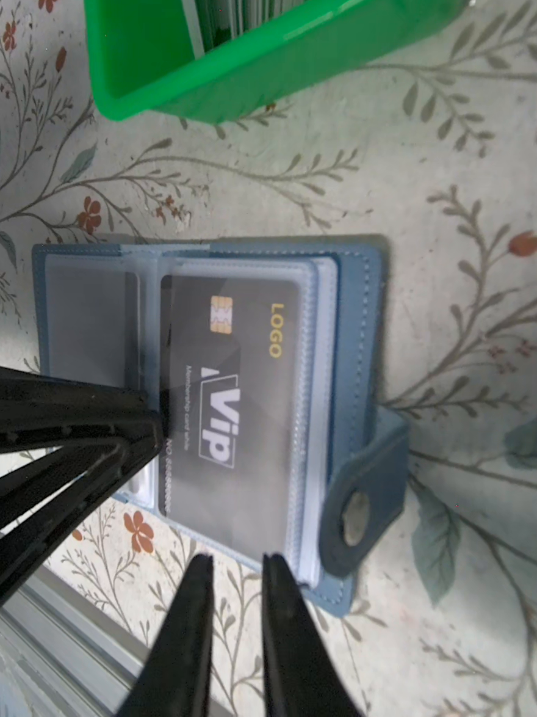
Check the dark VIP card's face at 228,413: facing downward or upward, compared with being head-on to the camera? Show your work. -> Normal (right, down, forward): x=-0.51, y=0.13, z=-0.85
Result: Down
